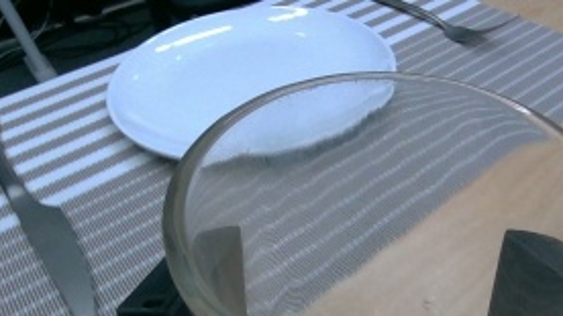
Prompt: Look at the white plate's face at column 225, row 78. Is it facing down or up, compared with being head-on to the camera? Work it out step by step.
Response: Normal (right, down, forward): [-0.09, -0.73, -0.67]
Result: Up

